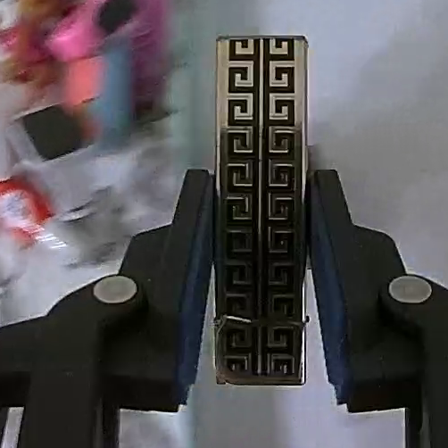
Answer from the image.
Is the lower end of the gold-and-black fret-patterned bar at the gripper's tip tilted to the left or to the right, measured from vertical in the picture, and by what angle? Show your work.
Ends: lower (256, 383); upper (263, 36)
Result: left by 1 degree
